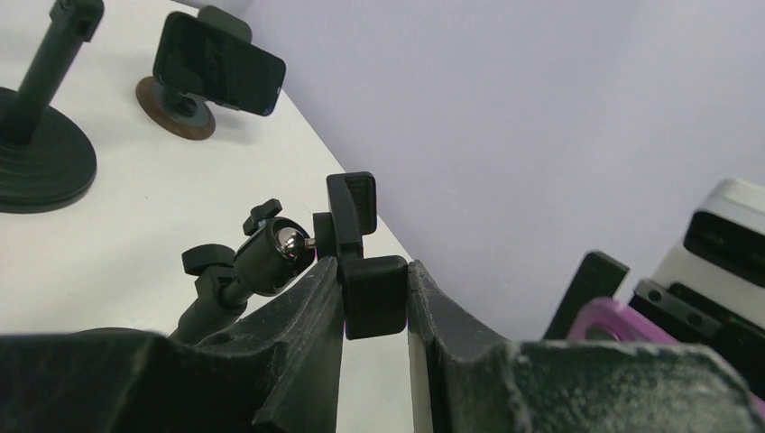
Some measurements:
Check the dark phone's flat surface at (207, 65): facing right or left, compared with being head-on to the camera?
right

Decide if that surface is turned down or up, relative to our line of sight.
down

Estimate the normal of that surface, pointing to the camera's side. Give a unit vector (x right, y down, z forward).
x=0.74, y=0.43, z=-0.51

